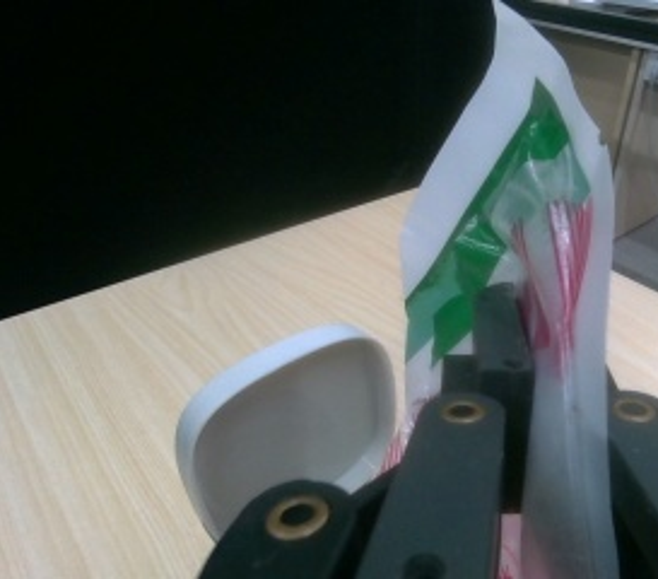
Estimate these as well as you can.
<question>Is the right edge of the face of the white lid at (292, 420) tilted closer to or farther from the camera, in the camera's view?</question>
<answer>Farther</answer>
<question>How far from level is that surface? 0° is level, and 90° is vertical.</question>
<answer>88°</answer>
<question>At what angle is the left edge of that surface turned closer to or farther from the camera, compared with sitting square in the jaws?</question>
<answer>47° closer</answer>
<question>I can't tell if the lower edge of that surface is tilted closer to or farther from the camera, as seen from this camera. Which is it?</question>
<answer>Farther</answer>
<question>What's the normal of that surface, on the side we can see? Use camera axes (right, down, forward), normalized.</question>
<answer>(0.59, 0.46, -0.67)</answer>
